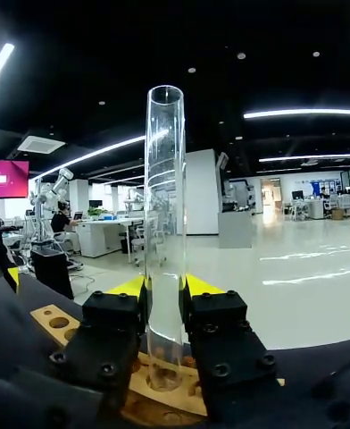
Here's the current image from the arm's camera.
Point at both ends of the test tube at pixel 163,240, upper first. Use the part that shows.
165,86 and 165,391
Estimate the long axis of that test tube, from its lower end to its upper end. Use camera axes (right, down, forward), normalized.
[0.00, -1.00, 0.03]
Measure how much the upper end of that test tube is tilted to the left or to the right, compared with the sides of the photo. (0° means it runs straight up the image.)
0 degrees.
